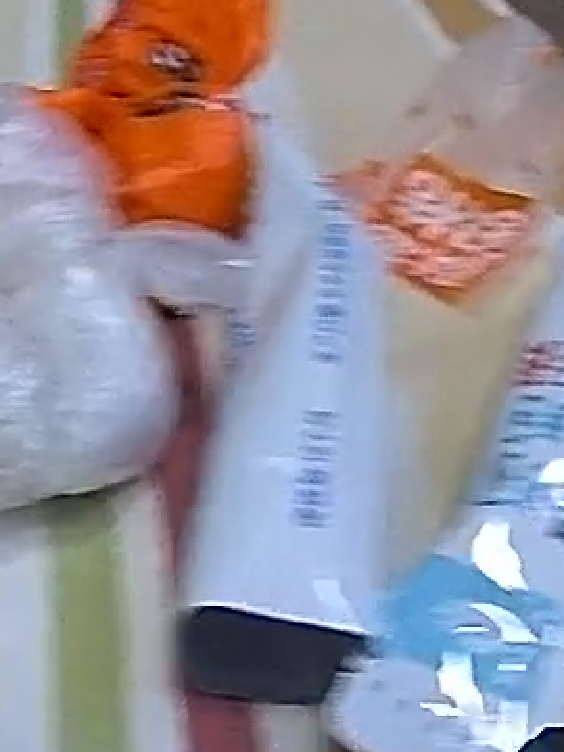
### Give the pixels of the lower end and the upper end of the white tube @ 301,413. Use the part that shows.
282,703 and 317,123

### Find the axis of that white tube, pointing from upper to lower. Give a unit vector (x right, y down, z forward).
(-0.05, 0.71, -0.70)

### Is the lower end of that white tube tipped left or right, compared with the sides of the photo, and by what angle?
3° left

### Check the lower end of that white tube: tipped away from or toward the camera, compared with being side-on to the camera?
toward

